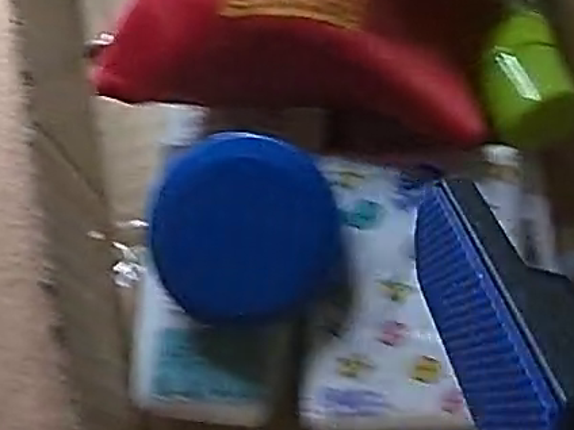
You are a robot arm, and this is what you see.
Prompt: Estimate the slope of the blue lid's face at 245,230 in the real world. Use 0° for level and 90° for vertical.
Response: 23 degrees

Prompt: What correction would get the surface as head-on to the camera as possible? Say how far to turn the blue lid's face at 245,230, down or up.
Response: turn it up by 1 degree

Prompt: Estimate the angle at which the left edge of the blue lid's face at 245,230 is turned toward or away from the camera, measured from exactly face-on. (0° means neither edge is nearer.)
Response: away from the camera by 14 degrees

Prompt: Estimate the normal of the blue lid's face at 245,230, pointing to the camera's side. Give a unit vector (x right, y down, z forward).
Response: (-0.19, 0.00, -0.98)

